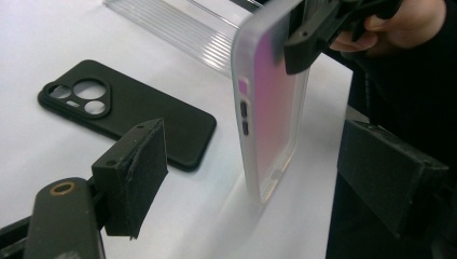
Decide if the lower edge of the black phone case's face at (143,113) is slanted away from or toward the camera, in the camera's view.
toward

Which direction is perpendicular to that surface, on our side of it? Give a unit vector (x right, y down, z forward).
(0.33, -0.57, -0.75)

